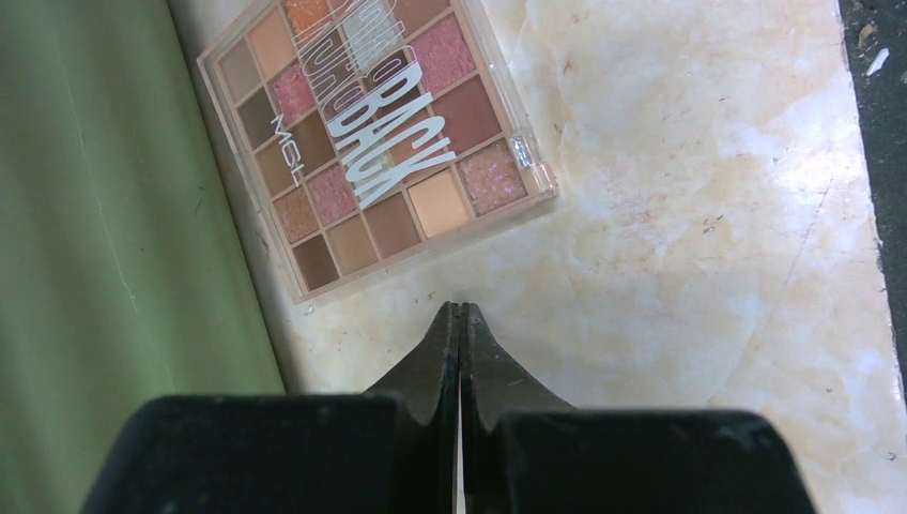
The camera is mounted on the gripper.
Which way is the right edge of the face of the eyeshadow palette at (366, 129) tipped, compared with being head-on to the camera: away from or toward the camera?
Toward.
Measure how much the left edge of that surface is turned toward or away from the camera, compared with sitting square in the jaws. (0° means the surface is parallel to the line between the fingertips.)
27 deg away.
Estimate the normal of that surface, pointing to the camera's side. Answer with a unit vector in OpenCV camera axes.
x=-0.47, y=0.18, z=-0.87
